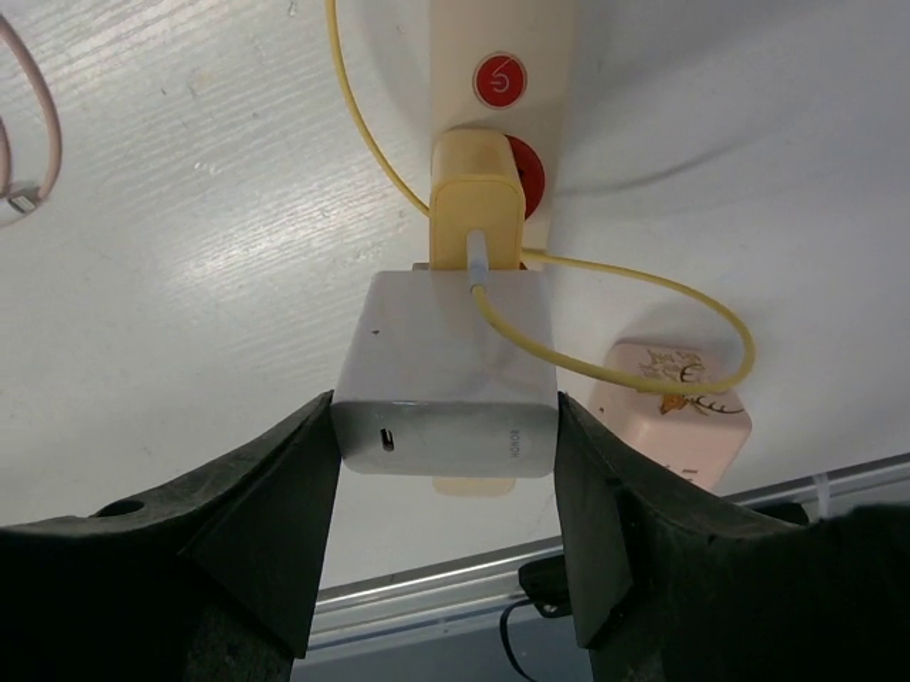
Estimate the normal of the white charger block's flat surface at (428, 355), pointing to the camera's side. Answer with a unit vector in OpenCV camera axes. [-0.05, -0.78, -0.63]
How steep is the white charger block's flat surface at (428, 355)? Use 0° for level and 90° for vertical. 88°.
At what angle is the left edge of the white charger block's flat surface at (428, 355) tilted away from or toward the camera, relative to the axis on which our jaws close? 1° away.
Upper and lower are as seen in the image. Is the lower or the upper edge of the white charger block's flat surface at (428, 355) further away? Upper.
